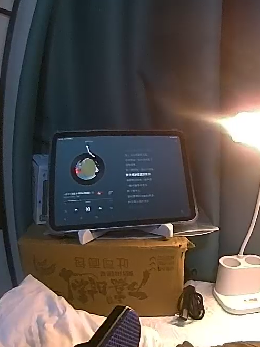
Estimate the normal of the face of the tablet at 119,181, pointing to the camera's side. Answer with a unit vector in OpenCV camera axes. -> [0.09, -0.45, -0.89]
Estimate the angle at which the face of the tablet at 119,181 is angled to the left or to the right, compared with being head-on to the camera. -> to the right by 4°
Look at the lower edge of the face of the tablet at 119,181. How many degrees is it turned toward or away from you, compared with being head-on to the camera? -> toward me by 25°
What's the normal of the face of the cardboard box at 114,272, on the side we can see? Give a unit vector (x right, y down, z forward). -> [-0.01, 0.16, -0.99]
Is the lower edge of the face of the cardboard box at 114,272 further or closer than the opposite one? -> further
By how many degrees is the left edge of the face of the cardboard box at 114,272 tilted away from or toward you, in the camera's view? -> away from me by 2°
